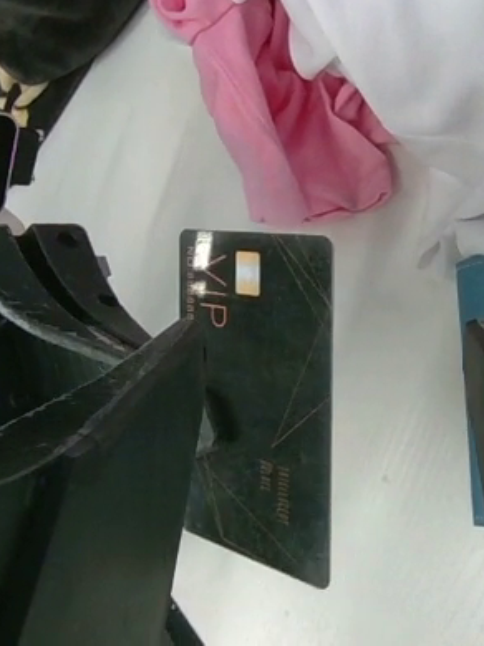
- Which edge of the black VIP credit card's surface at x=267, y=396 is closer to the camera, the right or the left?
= right
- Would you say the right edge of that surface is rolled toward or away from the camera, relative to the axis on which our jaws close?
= toward
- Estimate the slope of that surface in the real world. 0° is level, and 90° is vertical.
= 14°
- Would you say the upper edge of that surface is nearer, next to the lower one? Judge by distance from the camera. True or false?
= true
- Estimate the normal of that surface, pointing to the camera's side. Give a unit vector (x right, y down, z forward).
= x=-0.66, y=0.10, z=-0.75
